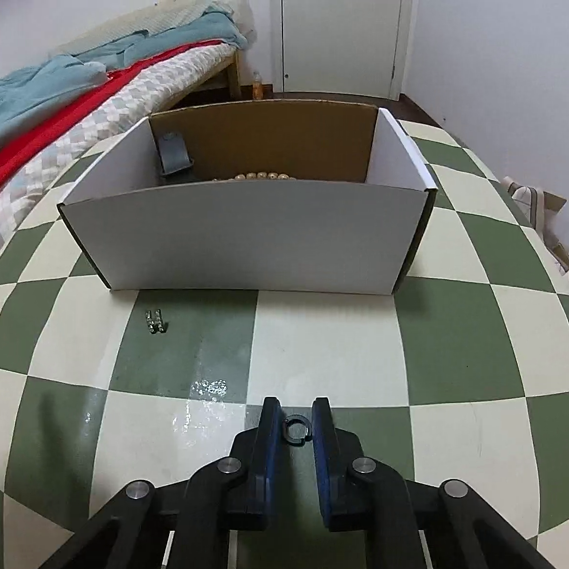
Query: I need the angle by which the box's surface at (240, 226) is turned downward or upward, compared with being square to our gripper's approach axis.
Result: Downward by 45°
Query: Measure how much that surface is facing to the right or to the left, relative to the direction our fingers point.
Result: To the left by 3°
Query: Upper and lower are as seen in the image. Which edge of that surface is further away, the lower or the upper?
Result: The lower edge
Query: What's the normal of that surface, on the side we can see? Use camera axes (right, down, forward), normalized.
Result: (-0.06, 0.78, -0.63)
